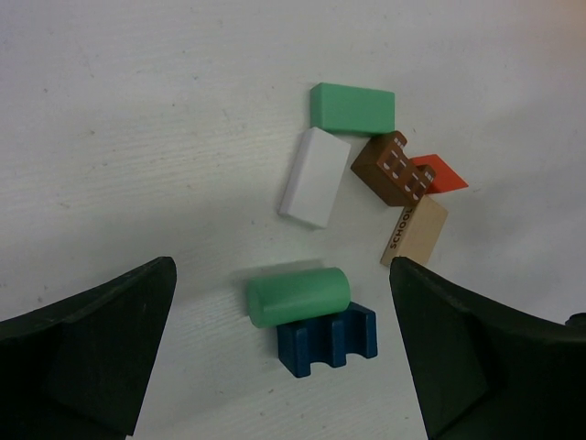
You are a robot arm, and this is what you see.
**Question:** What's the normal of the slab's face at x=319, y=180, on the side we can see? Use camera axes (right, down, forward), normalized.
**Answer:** [0.27, 0.07, -0.96]

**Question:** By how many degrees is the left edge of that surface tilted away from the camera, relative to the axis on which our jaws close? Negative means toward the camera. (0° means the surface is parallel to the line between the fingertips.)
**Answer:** -16

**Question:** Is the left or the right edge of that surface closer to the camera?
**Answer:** The left edge

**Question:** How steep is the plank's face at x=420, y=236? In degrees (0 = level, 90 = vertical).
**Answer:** 11°

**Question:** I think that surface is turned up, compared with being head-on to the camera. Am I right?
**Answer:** Nope

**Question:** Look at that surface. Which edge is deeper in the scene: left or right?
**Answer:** The right edge

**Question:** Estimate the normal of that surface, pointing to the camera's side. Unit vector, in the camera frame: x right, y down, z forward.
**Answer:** [0.51, 0.19, -0.84]

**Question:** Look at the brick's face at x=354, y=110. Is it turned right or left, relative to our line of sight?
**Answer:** Right

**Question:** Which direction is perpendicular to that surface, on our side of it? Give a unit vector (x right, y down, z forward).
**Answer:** [0.40, 0.08, -0.91]

